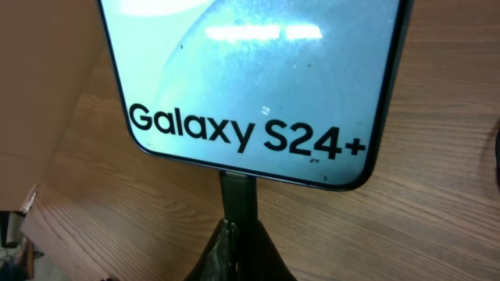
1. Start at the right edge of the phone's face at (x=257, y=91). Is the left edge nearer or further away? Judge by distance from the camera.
Further away.
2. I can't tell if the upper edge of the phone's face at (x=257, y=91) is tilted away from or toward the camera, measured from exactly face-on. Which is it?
Toward the camera.
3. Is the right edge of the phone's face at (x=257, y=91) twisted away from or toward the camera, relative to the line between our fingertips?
Toward the camera.
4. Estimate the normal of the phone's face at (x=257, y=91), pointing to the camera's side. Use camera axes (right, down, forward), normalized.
(-0.31, 0.39, -0.87)
